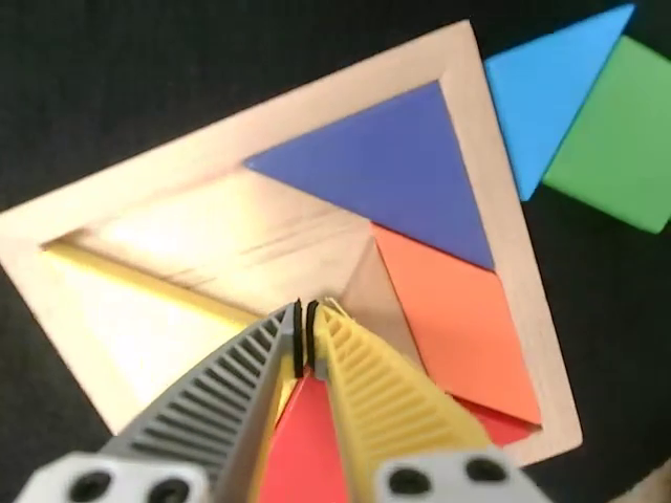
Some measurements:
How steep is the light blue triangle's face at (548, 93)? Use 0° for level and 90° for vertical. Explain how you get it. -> Normal (right, down, forward): (0.00, 0.32, -0.95)
Up: (0.05, 0.32, -0.95)
Result: 3 degrees
